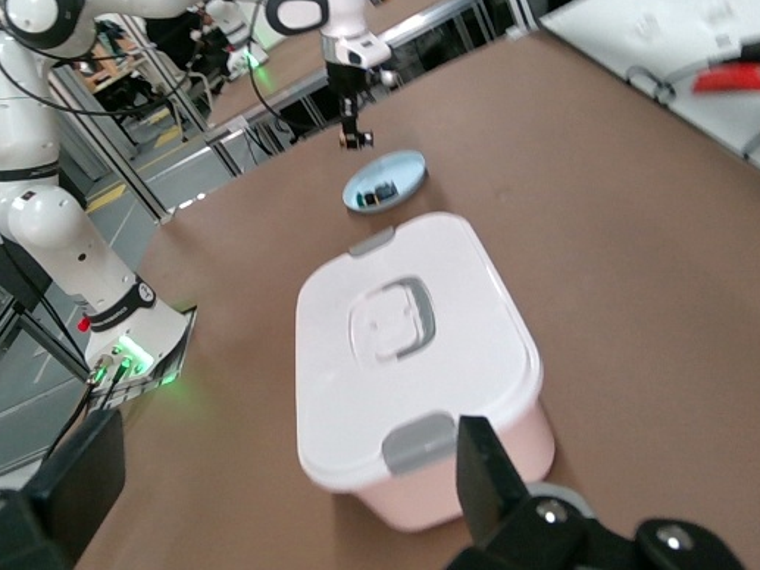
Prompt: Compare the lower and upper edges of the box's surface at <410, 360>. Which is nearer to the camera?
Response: Lower.

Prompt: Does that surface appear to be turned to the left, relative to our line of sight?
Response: Yes.

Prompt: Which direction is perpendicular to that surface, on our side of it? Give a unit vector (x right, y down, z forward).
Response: (-0.43, -0.68, -0.59)

